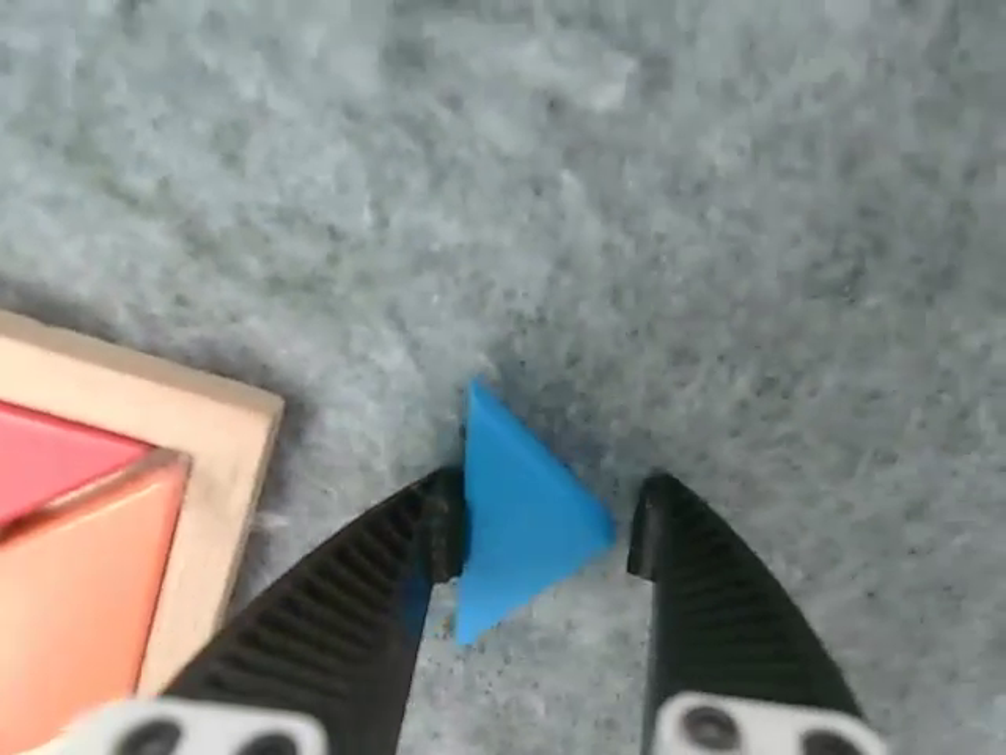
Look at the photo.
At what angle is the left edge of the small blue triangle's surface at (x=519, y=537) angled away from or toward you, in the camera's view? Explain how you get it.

Normal (right, down, forward): (-0.12, 0.32, -0.94)
Result: Away by 7 deg.

